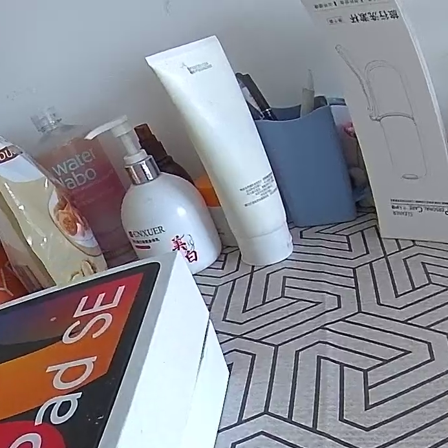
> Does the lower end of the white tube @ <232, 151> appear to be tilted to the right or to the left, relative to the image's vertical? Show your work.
Ends: lower <272, 263>; upper <180, 45>
Result: to the right
